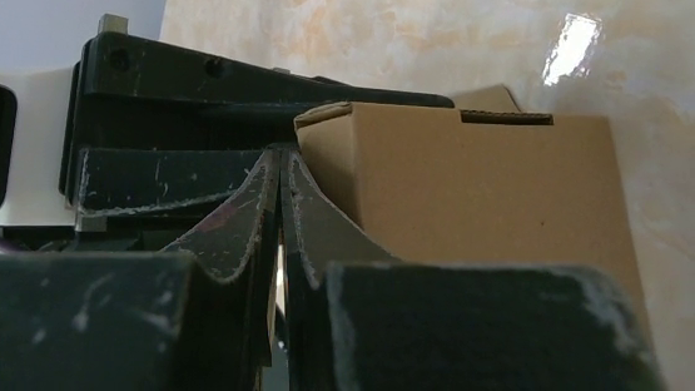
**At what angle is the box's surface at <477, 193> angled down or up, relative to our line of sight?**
6 deg up

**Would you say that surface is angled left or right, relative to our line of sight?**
Right

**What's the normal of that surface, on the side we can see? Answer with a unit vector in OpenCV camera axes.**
(0.59, -0.05, -0.81)

